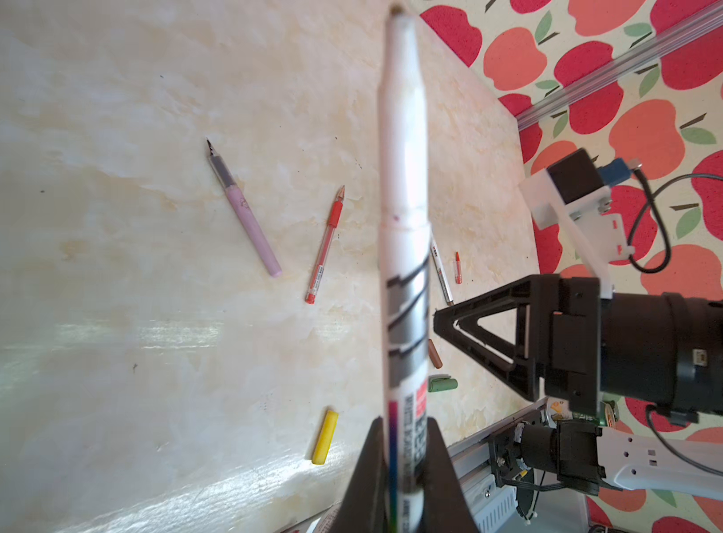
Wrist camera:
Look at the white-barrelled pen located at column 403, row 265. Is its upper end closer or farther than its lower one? Closer.
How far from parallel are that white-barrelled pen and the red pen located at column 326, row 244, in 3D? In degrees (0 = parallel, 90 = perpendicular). 39 degrees.
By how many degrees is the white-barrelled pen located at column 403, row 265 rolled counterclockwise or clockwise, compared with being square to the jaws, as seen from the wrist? Counterclockwise by 1 degree.
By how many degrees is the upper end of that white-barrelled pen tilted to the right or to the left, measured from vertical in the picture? To the left by 1 degree.
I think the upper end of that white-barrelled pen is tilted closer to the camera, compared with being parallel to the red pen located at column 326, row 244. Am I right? Yes.
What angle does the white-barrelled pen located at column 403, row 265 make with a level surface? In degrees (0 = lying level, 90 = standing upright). 20 degrees.
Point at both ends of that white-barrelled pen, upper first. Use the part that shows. column 400, row 5 and column 406, row 532
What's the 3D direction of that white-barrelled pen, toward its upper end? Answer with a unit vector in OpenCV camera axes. (-0.04, -0.97, -0.25)
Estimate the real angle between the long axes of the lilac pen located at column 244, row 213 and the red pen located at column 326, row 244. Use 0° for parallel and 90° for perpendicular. 50 degrees.
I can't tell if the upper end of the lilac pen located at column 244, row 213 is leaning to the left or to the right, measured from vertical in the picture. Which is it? To the left.
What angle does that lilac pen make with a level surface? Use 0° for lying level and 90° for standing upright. 0 degrees.
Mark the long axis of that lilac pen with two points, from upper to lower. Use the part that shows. column 205, row 141 and column 278, row 276
